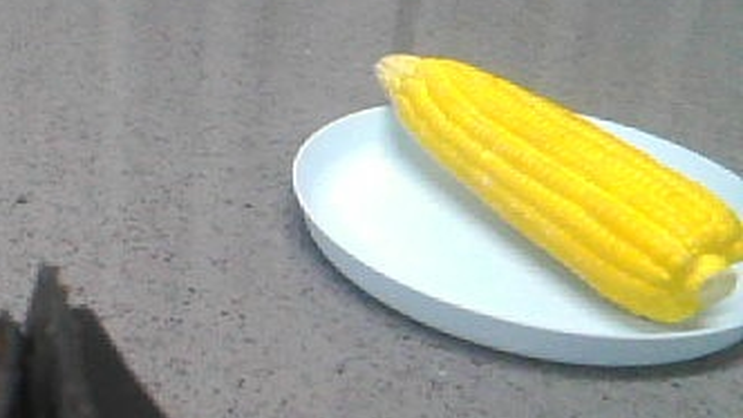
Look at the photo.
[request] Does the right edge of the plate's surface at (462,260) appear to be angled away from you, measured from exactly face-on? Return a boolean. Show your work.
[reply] Normal (right, down, forward): x=0.14, y=-0.86, z=-0.49
Result: True
